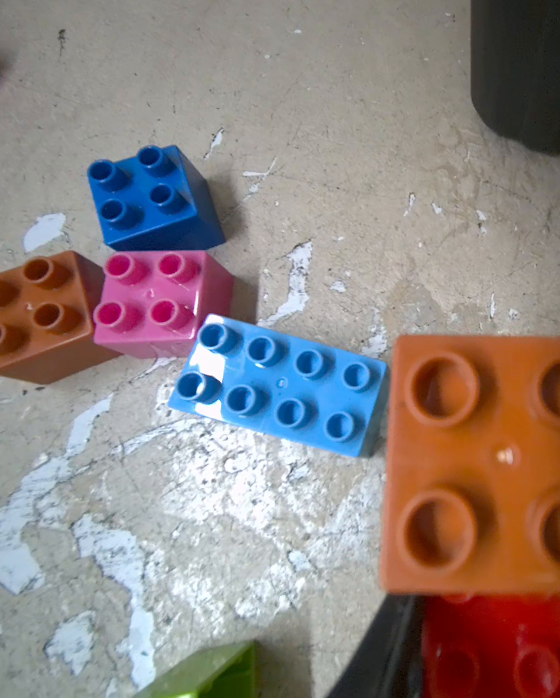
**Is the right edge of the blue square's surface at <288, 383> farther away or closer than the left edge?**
closer

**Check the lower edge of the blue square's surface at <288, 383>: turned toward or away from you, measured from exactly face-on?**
toward me

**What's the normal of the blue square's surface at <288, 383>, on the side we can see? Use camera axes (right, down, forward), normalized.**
[-0.33, -0.29, -0.90]

